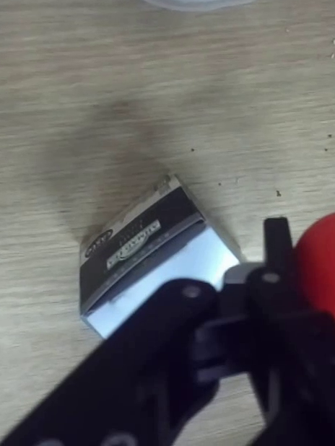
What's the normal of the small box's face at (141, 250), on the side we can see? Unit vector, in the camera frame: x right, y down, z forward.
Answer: (-0.62, -0.67, -0.39)
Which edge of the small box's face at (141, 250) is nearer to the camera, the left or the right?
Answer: Right
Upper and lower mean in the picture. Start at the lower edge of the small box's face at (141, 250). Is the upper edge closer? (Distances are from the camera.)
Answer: No
